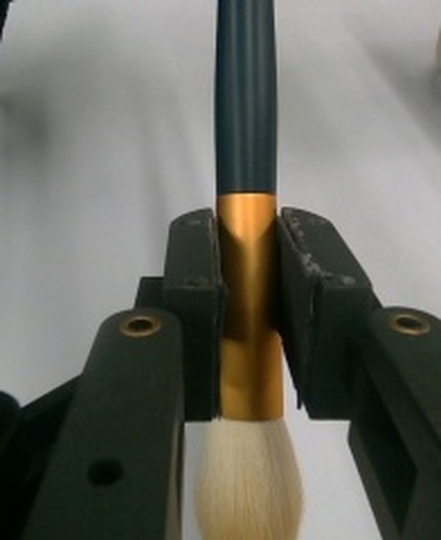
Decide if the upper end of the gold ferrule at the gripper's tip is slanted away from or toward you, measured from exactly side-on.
Toward me.
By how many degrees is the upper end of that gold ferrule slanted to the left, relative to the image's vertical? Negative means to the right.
4
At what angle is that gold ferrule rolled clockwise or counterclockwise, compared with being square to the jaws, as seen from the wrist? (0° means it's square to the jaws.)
4° counterclockwise.
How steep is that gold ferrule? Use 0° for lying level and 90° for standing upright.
39°.
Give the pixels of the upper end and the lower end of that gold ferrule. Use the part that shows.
<244, 193> and <258, 420>
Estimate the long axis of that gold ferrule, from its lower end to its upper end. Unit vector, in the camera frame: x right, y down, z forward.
(-0.07, -0.99, -0.09)
